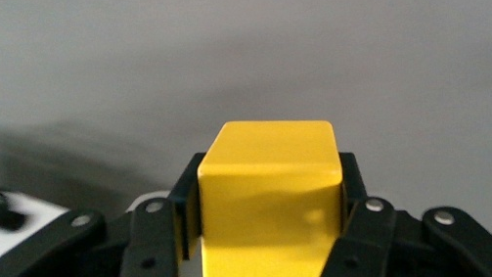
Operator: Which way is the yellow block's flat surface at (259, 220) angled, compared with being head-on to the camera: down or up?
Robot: Down
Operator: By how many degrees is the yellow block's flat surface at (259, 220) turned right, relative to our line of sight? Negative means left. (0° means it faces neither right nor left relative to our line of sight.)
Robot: -4
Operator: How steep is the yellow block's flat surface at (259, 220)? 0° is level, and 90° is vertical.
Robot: 11°
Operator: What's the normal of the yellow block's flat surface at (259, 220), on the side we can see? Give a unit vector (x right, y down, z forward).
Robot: (-0.10, 0.43, -0.90)
